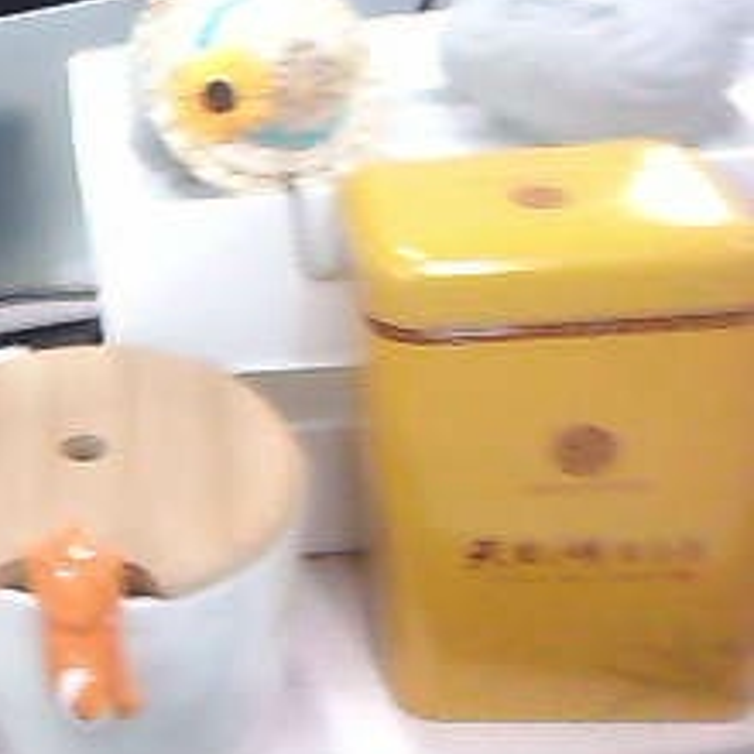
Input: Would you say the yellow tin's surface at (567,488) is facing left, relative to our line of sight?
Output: No
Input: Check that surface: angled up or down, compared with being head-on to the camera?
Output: Down
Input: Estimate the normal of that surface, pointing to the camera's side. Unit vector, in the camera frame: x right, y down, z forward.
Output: (0.12, 0.53, -0.84)
